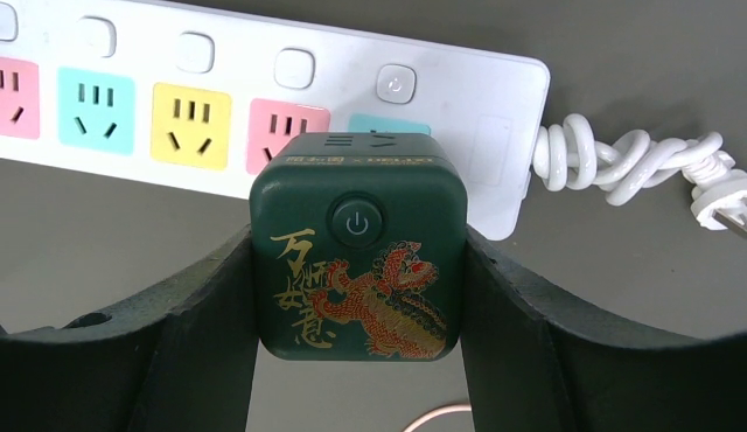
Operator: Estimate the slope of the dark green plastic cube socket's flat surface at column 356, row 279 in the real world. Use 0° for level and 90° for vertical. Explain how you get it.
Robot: Normal (right, down, forward): x=0.00, y=0.30, z=-0.95
Up: x=-0.05, y=0.33, z=-0.94
Result: 3 degrees
